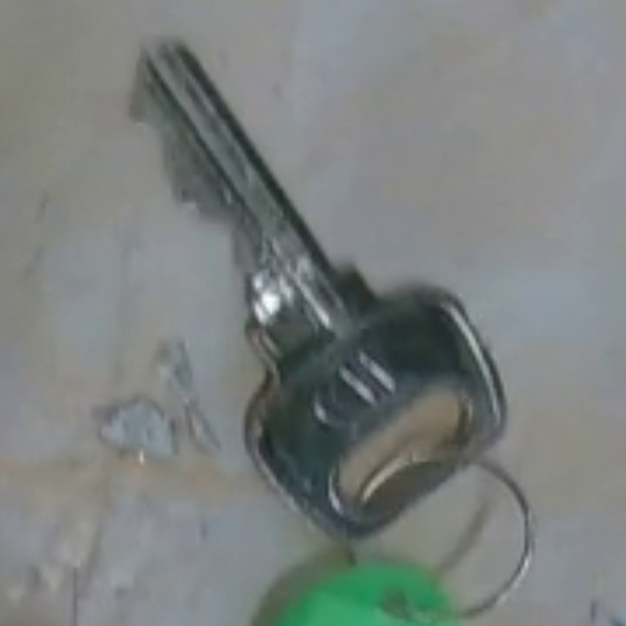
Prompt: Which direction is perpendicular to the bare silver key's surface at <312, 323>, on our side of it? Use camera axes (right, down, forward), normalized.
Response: (0.35, 0.06, -0.93)

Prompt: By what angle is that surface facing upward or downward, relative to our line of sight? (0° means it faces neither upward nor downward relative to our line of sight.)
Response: 4° downward

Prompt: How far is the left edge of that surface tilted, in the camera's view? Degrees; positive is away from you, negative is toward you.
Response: -21

